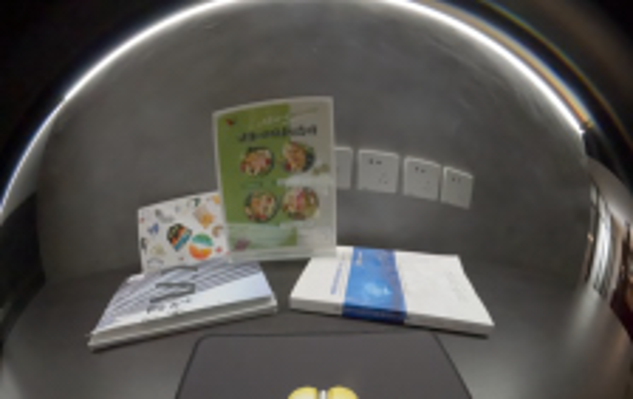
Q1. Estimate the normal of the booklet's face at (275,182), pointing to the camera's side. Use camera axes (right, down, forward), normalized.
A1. x=0.03, y=0.13, z=-0.99

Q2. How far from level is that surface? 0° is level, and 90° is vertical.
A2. 89 degrees

